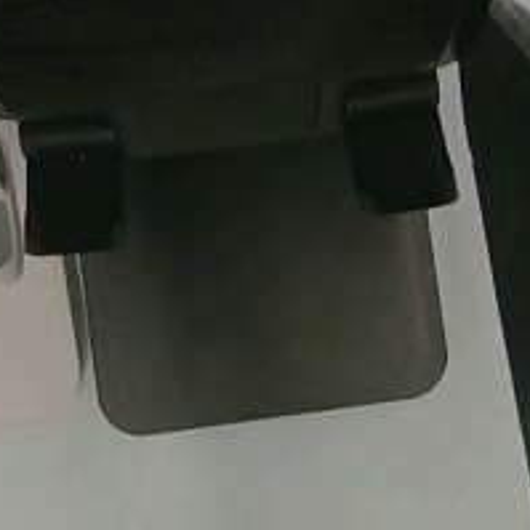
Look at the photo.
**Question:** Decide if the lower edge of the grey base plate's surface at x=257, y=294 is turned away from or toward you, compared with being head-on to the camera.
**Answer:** Away from me.

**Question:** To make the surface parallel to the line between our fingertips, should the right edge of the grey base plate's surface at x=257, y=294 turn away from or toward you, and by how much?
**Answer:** Turn it away from me by 2 deg.

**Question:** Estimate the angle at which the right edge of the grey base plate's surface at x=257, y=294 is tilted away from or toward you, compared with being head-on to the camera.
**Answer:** Toward me by 1 deg.

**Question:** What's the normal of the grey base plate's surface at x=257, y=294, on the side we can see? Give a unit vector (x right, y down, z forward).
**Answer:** (0.00, 0.28, -0.96)

